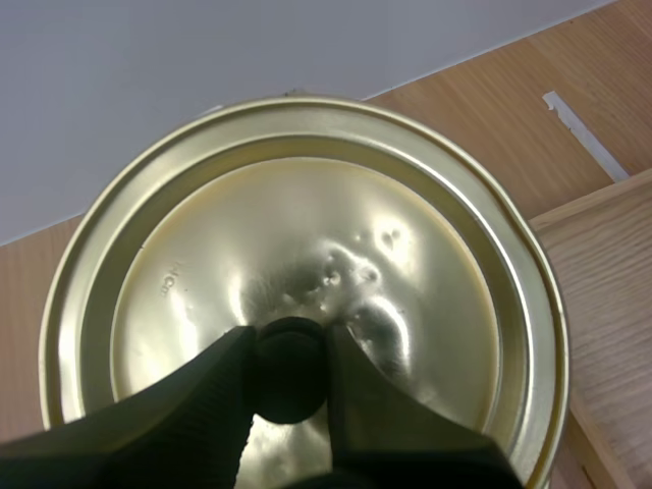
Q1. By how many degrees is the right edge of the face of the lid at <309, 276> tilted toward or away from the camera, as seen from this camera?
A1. 6° toward.

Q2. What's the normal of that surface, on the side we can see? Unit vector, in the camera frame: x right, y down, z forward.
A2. (-0.06, -0.05, -1.00)

